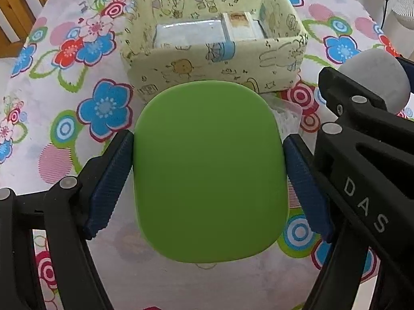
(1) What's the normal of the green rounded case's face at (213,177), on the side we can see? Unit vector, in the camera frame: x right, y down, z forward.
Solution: x=-0.01, y=-0.12, z=-0.99
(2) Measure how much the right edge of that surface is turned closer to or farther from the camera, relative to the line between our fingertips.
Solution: closer by 1°
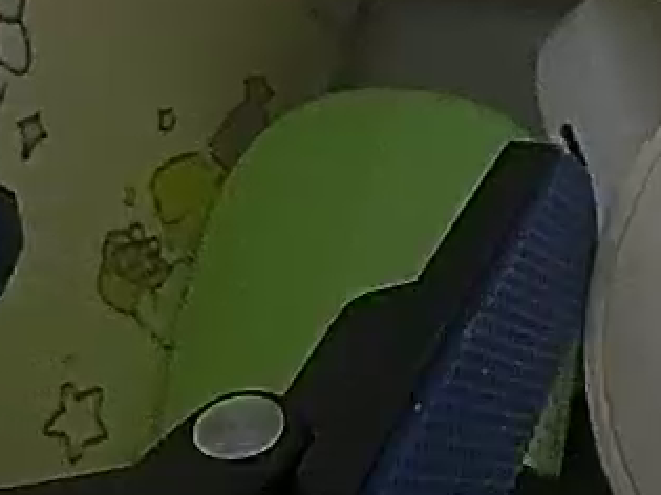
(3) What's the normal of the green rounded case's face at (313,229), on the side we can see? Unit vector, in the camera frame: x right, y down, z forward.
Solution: x=-0.54, y=-0.30, z=-0.79
